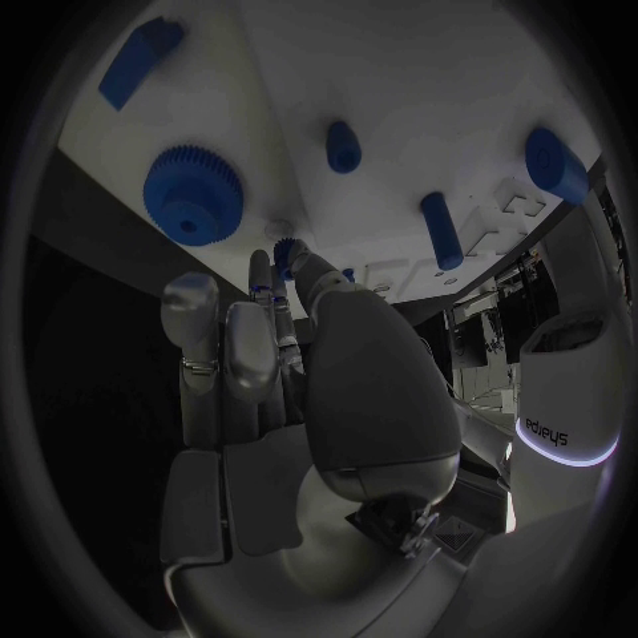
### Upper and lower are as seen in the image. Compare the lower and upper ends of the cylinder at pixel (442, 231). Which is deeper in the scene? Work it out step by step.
Ends: upper (429, 194); lower (453, 268)
Axis, lower to upper (right, down, forward): (-0.15, -0.98, 0.17)
Result: The upper end.

